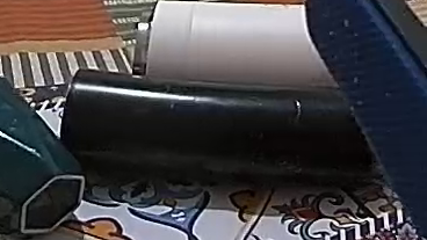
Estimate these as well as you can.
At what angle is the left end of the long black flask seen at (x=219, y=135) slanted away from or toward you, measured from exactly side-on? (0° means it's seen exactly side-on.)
1 deg away

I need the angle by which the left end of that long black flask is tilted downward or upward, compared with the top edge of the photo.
3 deg up

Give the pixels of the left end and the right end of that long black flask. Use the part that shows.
(x=60, y=120) and (x=378, y=137)

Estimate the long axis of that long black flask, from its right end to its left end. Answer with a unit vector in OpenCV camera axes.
[-1.00, -0.09, 0.03]

